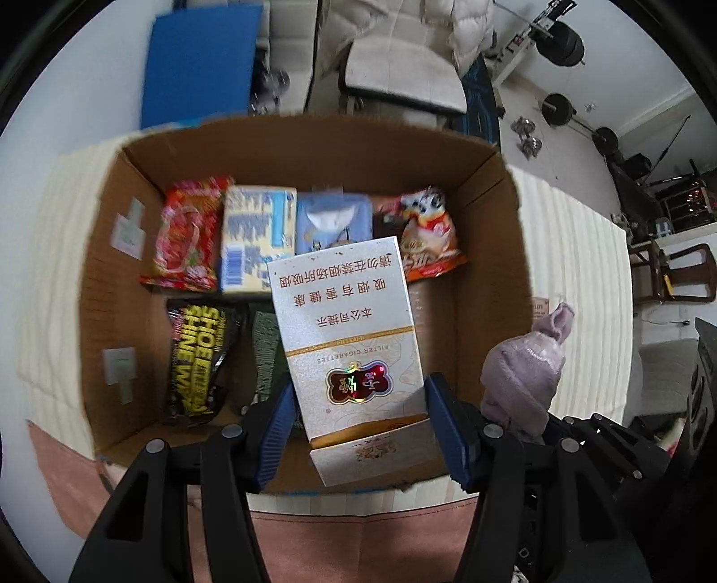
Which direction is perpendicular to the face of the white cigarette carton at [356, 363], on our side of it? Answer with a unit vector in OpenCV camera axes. [0.08, -0.02, -1.00]
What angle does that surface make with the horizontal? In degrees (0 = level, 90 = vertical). 8°
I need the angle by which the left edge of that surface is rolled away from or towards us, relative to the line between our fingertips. towards by 4°
